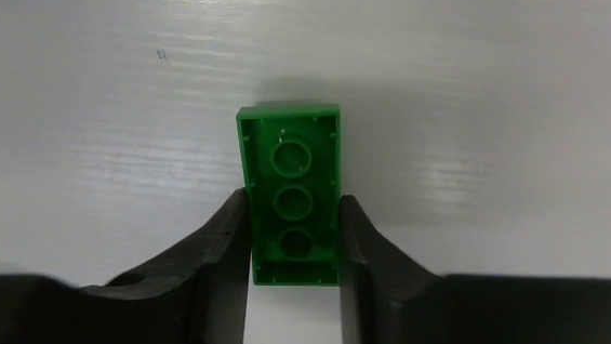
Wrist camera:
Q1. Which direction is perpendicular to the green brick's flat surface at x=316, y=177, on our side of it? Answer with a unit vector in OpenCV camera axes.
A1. [-0.01, 0.34, -0.94]

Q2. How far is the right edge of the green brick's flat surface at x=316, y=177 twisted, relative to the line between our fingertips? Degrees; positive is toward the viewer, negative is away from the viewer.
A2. -1

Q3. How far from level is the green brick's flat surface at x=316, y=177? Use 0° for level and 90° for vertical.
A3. 5 degrees

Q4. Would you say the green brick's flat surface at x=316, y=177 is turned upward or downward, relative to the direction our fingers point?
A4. upward

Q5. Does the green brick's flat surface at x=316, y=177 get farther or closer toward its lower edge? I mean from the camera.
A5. farther

